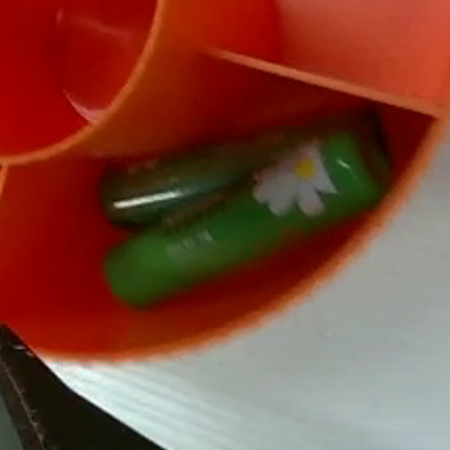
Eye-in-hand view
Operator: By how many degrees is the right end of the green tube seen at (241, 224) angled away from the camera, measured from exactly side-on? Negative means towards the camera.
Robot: -24
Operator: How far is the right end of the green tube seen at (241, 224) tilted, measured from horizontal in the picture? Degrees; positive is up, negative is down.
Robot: 27
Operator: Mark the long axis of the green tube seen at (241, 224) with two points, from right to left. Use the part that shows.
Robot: (385, 150) and (112, 290)
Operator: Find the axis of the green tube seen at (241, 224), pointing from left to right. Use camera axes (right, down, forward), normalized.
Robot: x=0.80, y=-0.44, z=-0.41
